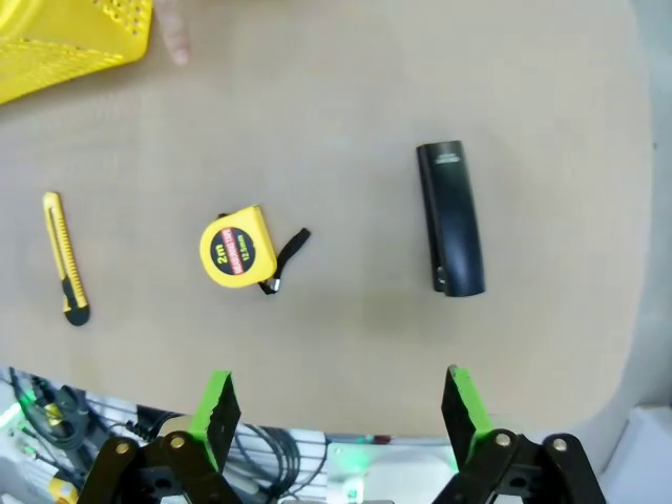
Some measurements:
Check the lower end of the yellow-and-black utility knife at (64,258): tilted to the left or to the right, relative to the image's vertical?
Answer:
right
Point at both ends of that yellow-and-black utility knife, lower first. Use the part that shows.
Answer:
(83,324) and (50,192)
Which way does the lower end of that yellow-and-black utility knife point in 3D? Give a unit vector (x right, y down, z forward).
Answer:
x=0.25, y=0.96, z=0.11
